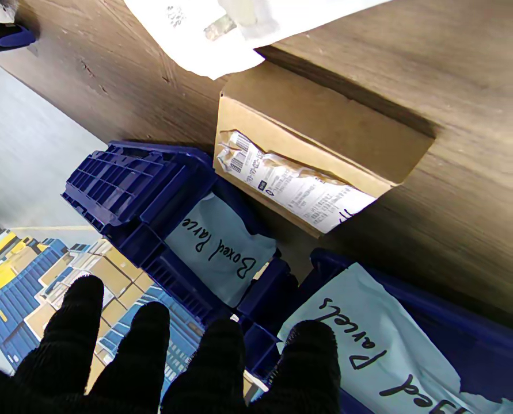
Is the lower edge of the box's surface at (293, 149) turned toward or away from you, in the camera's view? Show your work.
Normal (right, down, forward): [-0.57, 0.73, -0.38]
Result: away

